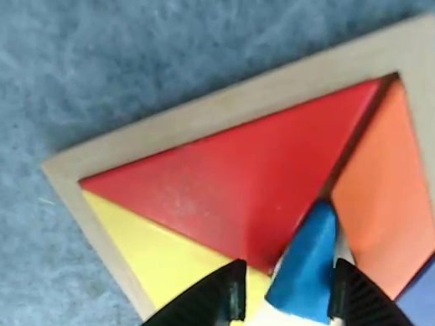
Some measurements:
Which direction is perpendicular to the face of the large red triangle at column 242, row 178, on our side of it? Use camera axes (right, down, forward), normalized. [-0.30, 0.38, -0.88]
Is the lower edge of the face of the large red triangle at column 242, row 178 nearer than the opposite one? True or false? False
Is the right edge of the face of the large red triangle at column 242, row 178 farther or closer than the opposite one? Closer
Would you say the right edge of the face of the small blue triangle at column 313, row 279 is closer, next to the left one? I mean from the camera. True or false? False
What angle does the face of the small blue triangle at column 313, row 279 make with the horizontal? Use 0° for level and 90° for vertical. 36 deg
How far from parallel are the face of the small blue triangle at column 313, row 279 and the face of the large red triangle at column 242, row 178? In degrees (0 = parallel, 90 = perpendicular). 36 deg
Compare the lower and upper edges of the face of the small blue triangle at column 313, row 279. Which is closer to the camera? The upper edge
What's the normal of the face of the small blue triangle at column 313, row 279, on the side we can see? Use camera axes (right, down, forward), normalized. [0.28, 0.15, -0.95]
